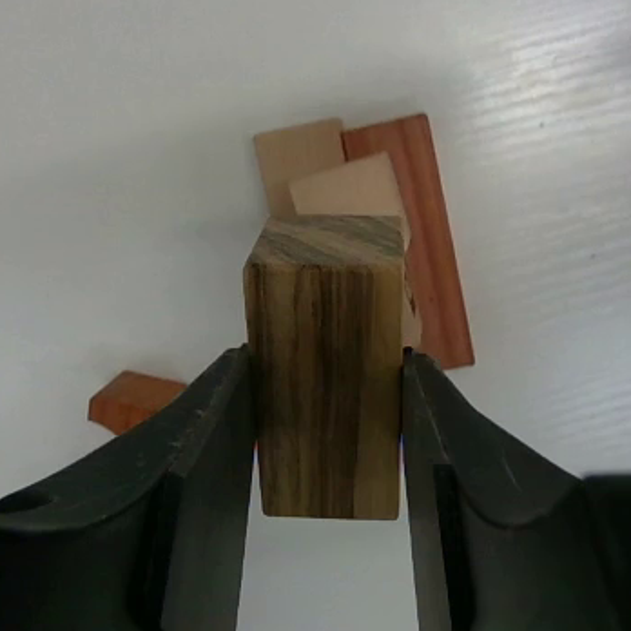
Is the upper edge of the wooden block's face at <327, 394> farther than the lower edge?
no
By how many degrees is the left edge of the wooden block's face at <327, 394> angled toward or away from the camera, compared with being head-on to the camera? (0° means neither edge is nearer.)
6 deg away
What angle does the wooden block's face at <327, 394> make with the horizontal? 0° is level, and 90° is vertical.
12 deg
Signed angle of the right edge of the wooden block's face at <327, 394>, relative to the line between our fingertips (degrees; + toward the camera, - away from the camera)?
3
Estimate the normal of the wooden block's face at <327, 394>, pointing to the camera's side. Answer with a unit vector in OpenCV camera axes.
x=-0.10, y=0.45, z=-0.89
